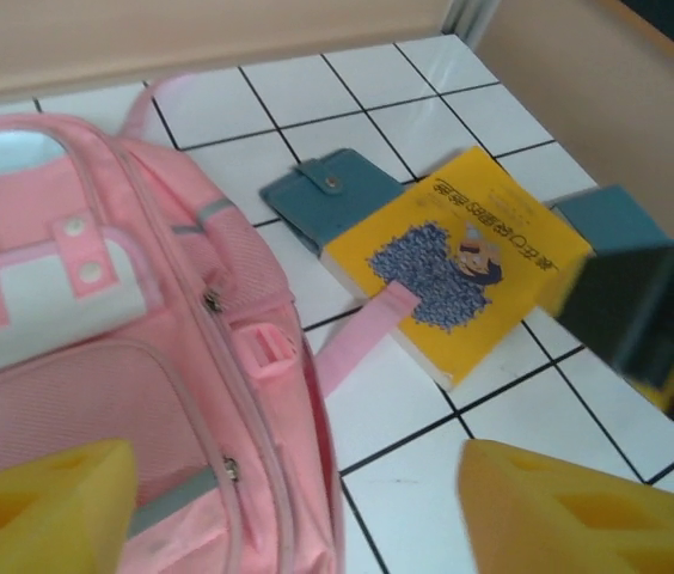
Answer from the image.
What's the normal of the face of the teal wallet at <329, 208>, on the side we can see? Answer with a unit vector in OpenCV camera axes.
x=0.19, y=-0.54, z=-0.82
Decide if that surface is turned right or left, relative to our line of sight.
Right.
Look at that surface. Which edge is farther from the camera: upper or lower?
The upper edge.
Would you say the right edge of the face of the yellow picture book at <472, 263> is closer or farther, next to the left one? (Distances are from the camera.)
Farther.
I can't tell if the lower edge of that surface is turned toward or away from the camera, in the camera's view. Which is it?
Toward the camera.
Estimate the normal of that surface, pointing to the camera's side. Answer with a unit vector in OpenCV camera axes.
x=0.26, y=-0.48, z=-0.84
